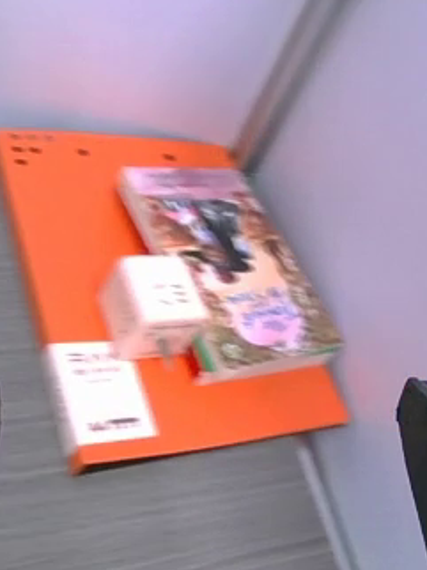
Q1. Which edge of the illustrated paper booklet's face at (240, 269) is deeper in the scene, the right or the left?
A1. right

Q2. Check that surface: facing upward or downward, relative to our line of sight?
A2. up

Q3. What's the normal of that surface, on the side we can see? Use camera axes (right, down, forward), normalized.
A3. x=0.46, y=-0.58, z=-0.67

